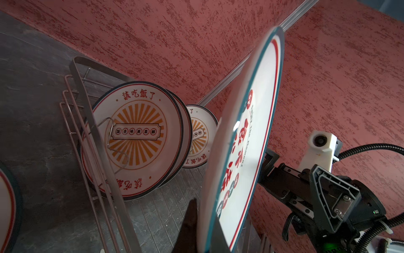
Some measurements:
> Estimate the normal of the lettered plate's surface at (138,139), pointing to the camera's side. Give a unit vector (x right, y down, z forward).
[-0.08, -0.27, -0.96]
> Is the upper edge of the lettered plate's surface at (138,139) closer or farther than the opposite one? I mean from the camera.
farther
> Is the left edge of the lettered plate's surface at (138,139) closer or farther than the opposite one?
farther
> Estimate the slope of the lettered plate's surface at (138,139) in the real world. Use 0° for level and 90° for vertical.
68 degrees
